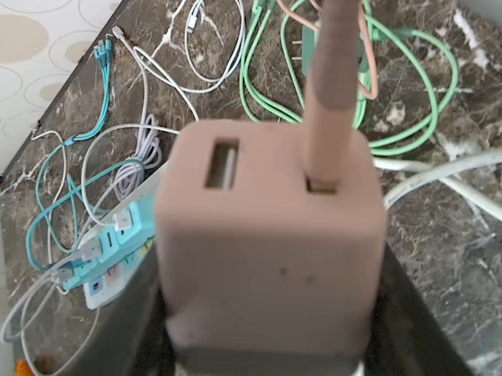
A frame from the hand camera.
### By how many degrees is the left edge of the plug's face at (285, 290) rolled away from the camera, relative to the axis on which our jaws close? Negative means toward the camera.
3

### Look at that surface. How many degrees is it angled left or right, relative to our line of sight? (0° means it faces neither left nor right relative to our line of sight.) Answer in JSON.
{"direction": "left", "degrees": 1}

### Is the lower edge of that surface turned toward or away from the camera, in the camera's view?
Away

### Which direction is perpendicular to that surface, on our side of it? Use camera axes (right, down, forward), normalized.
(-0.08, 0.67, -0.74)

